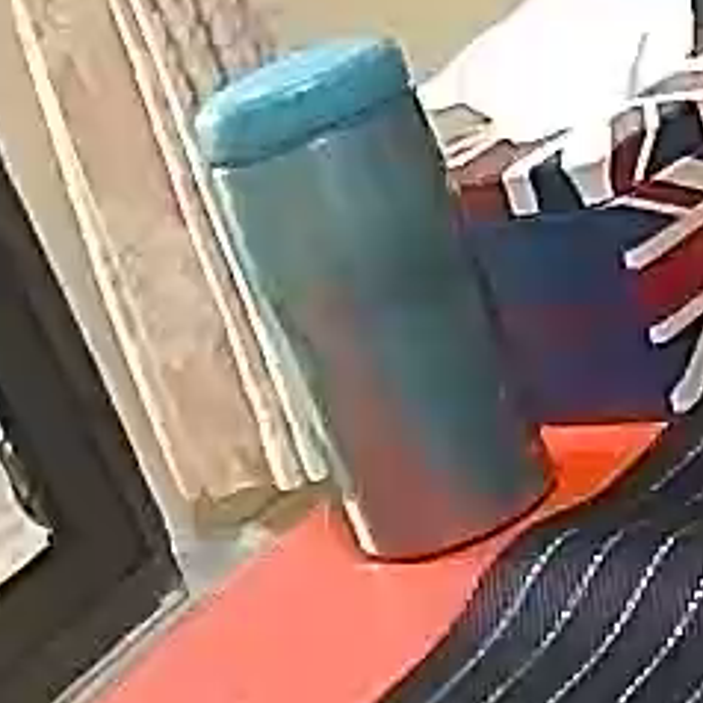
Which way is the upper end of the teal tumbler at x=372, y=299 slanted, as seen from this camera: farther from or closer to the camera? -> closer
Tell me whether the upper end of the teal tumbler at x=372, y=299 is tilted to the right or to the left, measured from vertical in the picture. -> left
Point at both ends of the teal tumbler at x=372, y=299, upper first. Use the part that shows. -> x=275, y=59 and x=473, y=541
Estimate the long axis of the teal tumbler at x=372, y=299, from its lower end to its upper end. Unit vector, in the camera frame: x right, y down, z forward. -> (-0.38, -0.88, -0.27)
